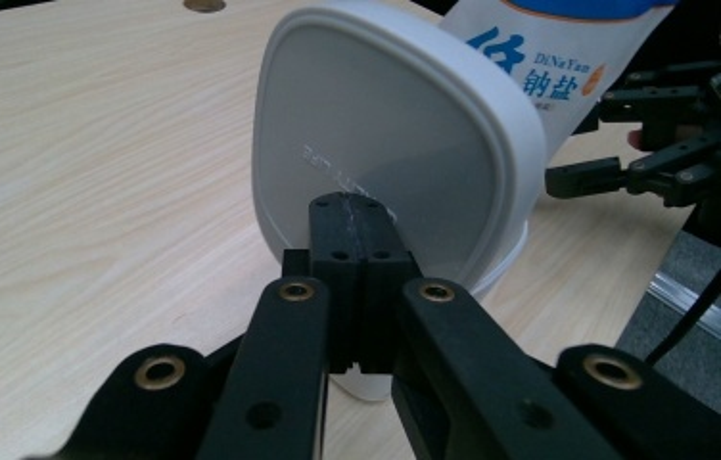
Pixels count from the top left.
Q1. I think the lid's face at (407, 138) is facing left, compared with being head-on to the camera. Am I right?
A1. yes

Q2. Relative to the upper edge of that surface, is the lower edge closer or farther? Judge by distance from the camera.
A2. farther

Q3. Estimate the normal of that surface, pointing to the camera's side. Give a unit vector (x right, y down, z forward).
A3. x=-0.55, y=0.42, z=-0.72

